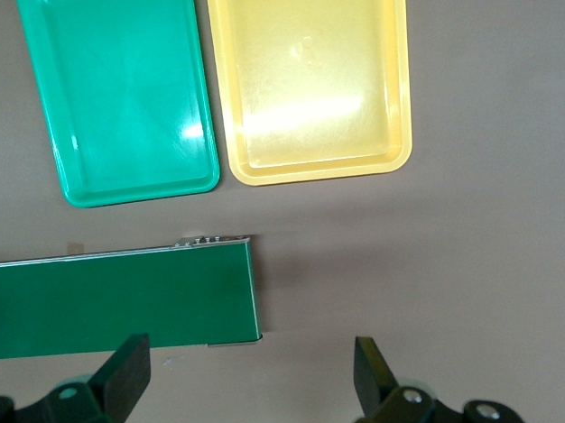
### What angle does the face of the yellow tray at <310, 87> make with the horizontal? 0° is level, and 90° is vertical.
0°

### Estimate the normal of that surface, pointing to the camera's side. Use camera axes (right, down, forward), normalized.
[-0.05, 0.16, -0.99]

